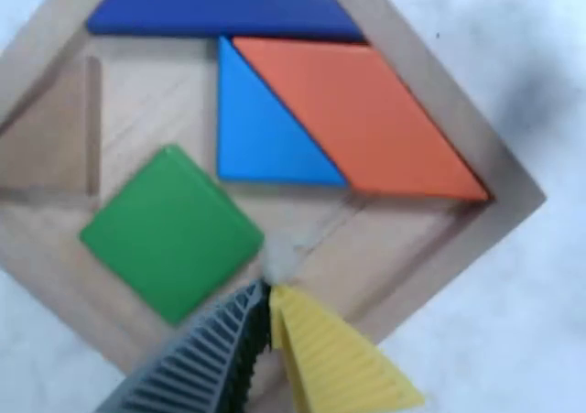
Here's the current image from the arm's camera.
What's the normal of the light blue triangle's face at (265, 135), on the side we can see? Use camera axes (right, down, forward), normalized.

(0.01, 0.15, -0.99)

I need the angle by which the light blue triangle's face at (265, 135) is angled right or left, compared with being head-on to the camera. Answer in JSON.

{"direction": "left", "degrees": 3}

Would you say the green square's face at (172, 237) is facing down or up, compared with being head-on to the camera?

down

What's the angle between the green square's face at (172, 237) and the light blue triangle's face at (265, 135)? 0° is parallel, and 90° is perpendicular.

1°

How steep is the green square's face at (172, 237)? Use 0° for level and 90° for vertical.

1°

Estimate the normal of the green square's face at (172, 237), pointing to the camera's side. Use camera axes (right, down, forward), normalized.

(0.01, 0.17, -0.99)

